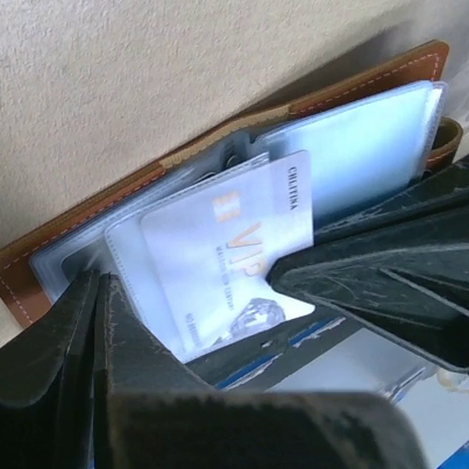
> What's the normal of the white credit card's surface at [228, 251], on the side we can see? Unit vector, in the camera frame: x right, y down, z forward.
[0.47, 0.60, -0.65]
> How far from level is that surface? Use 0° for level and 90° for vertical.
15 degrees.
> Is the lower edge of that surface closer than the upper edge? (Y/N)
N
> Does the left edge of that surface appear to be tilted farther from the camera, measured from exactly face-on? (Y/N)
N
